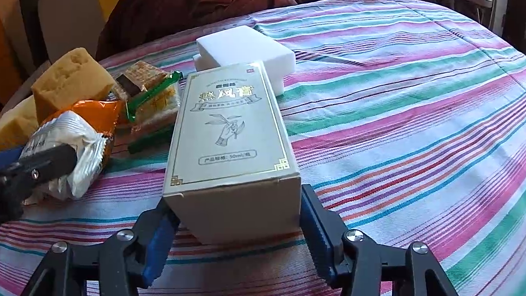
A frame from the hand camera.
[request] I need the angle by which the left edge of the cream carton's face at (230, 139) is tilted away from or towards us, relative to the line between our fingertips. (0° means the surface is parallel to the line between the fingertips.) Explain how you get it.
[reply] Normal (right, down, forward): x=-0.11, y=-0.68, z=-0.73
Line between the fingertips: x=0.99, y=0.00, z=0.11
Result: 10° away from us.
